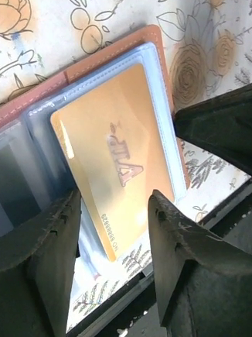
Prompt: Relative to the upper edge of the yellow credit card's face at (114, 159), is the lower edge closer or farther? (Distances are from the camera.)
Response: Farther.

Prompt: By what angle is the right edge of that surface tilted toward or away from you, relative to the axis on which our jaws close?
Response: 43 degrees away from me.

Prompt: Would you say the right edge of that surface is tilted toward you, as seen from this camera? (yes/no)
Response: No.

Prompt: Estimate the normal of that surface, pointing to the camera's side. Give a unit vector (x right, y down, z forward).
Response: x=0.70, y=0.22, z=-0.68

